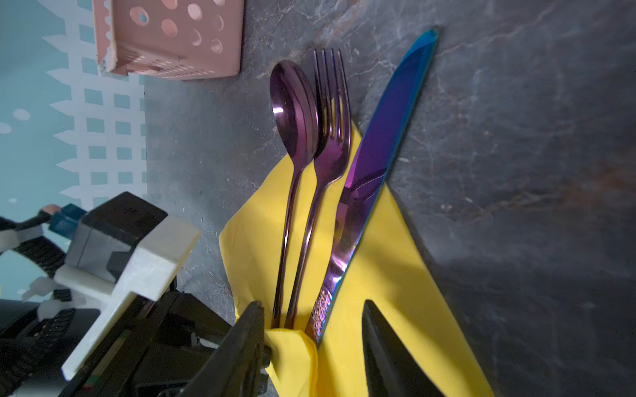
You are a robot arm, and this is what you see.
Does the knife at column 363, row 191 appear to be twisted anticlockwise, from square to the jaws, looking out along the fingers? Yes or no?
No
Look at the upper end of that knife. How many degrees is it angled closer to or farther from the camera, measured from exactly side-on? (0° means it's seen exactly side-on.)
23° closer
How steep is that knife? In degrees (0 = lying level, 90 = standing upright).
1°
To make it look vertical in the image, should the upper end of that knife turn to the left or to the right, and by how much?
Turn it 20° left
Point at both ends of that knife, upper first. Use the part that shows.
column 423, row 26 and column 309, row 340
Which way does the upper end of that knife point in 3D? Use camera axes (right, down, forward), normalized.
x=0.28, y=-0.89, z=-0.36
